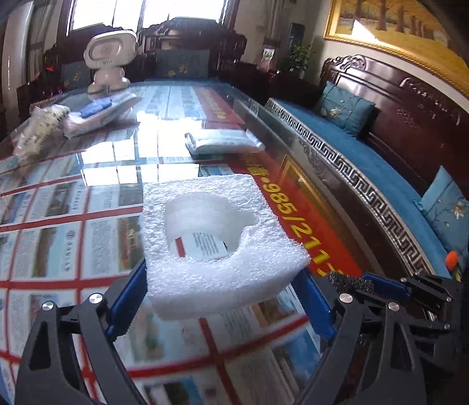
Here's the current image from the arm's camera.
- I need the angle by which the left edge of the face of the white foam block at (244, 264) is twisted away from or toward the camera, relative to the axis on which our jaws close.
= 7° toward the camera
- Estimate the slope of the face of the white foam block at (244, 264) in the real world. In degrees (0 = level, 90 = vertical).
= 2°
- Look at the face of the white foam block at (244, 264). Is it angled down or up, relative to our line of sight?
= up
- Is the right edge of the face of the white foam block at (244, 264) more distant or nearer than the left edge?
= more distant
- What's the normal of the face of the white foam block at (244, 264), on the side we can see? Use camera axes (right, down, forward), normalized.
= (0.18, -0.71, -0.68)
